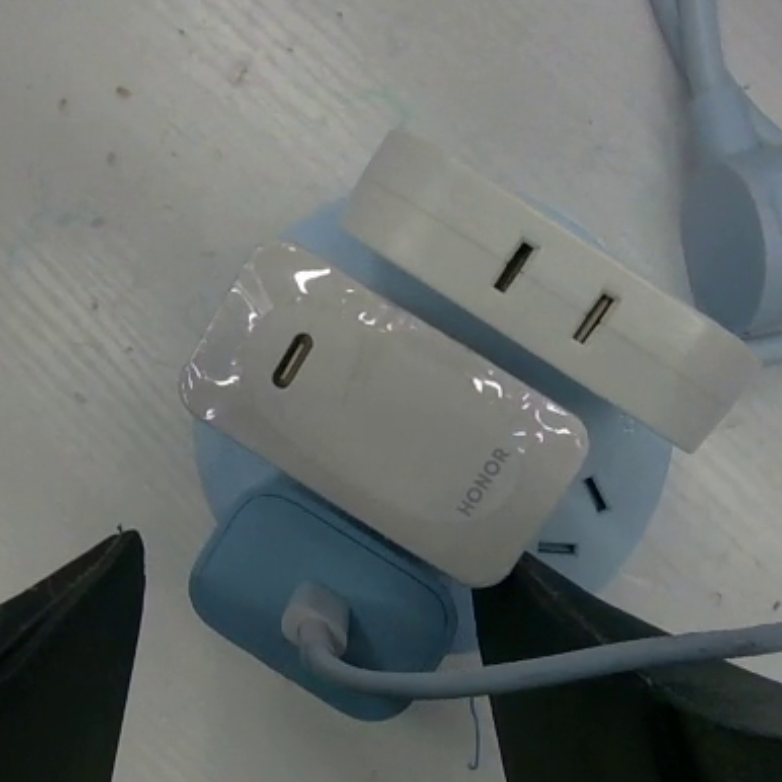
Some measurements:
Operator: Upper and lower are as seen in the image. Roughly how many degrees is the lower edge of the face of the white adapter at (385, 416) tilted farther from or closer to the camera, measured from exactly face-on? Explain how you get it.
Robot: Normal (right, down, forward): x=0.00, y=0.06, z=-1.00
Result: 5 deg farther
